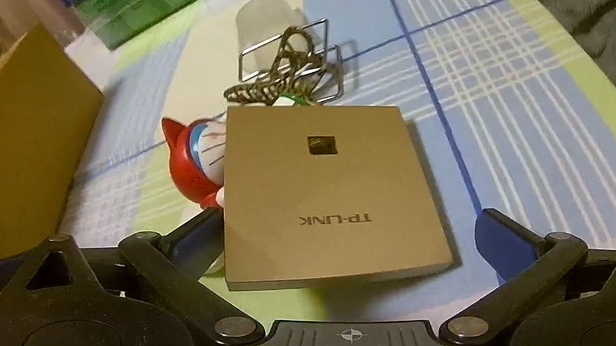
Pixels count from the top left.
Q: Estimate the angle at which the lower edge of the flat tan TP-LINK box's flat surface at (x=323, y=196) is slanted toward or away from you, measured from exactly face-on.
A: toward me by 33 deg
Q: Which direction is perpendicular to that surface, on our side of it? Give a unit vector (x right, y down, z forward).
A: [0.04, -0.58, -0.81]
